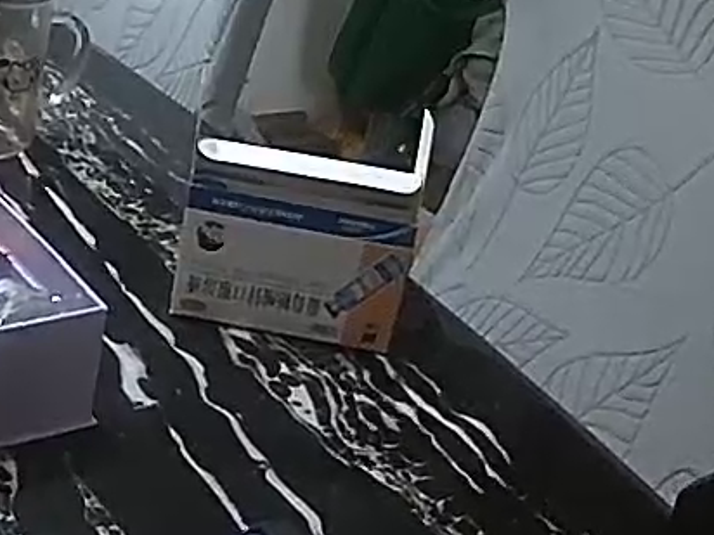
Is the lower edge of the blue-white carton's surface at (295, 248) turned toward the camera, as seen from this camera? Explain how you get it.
Normal (right, down, forward): [0.05, 0.42, -0.91]
Result: No.
